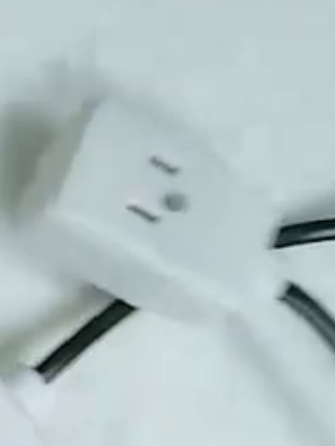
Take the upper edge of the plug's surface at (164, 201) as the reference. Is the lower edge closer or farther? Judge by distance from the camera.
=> closer
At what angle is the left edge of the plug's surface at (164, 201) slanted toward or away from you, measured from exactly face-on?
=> 35 degrees toward me
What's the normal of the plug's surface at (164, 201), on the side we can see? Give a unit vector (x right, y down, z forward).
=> (0.55, -0.29, -0.78)
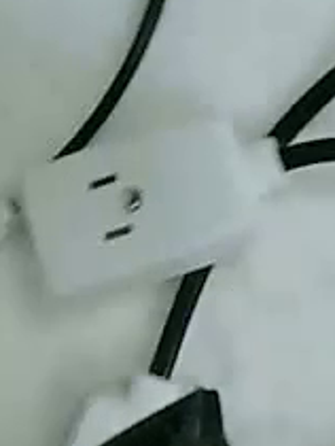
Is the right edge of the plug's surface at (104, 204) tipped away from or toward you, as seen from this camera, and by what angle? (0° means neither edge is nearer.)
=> 5 degrees toward me
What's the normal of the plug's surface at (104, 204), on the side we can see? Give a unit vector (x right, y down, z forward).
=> (-0.03, 0.15, -0.99)
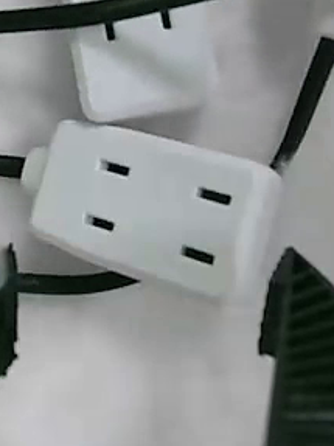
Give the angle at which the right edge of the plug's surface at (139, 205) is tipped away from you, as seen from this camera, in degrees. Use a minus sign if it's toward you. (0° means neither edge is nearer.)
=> -19
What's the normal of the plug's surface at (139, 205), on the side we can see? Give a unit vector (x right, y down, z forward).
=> (-0.28, 0.02, -0.96)
